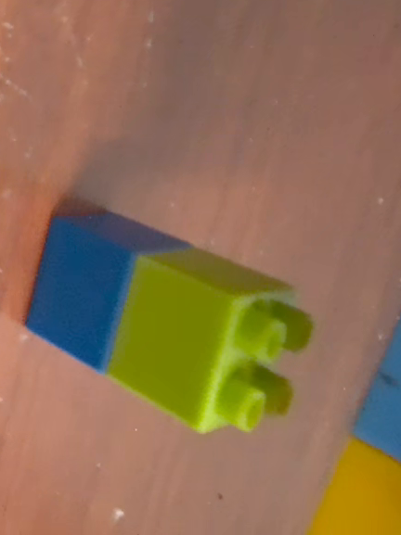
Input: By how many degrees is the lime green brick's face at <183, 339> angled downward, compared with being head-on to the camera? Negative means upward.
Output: 18
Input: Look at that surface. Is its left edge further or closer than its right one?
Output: further
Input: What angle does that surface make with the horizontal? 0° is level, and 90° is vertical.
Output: 75°
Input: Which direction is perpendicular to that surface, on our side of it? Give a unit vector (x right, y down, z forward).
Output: [-0.13, 0.24, -0.96]
